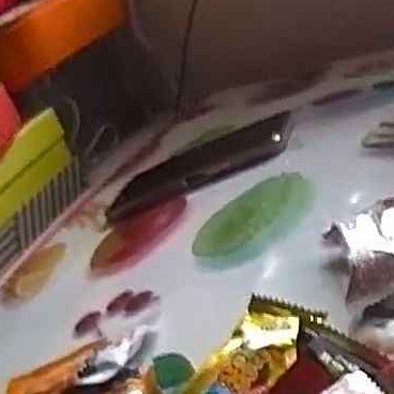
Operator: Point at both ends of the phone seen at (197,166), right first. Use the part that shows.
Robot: (294,127) and (102,212)
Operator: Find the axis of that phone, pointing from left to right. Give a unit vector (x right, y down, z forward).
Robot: x=0.87, y=-0.34, z=-0.36
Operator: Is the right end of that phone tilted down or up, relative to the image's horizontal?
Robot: Up.
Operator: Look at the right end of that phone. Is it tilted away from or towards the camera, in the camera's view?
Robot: Towards the camera.
